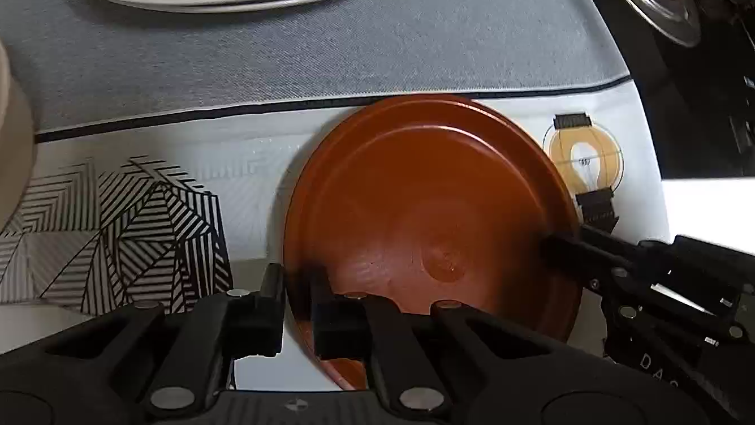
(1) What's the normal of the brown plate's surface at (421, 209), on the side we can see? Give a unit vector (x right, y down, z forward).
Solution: (0.32, -0.19, -0.93)
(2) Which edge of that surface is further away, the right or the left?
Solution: right
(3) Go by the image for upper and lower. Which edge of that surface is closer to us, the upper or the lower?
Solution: lower
